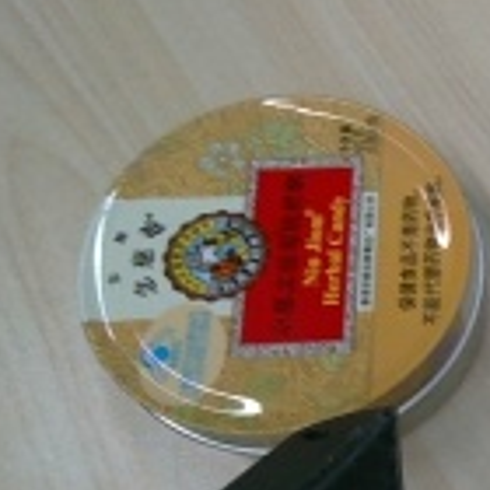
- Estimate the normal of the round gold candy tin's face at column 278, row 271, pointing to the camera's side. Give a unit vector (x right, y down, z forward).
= x=-0.36, y=-0.47, z=-0.81
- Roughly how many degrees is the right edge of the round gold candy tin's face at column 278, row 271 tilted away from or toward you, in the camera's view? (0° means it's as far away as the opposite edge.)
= 22 deg toward me
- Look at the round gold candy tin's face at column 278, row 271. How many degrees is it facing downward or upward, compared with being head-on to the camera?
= 28 deg upward
